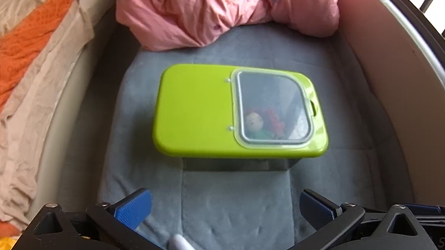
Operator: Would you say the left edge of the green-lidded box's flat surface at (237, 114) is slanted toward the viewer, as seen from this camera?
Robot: yes
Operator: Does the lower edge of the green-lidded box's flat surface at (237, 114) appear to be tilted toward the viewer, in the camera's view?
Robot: yes
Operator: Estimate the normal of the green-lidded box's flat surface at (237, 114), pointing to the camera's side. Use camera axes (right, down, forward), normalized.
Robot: (0.11, -0.51, -0.85)
